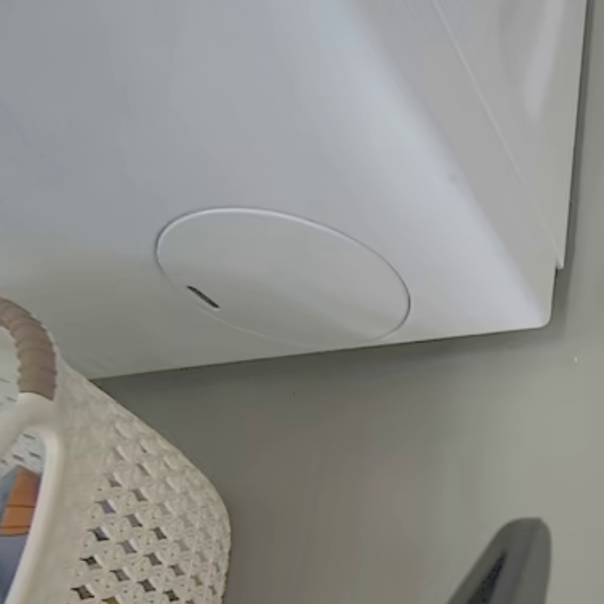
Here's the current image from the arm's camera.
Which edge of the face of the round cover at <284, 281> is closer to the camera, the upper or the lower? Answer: the upper edge
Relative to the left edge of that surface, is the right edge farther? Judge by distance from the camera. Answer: no
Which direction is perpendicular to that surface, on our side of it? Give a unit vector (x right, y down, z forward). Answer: x=-0.20, y=0.86, z=-0.47
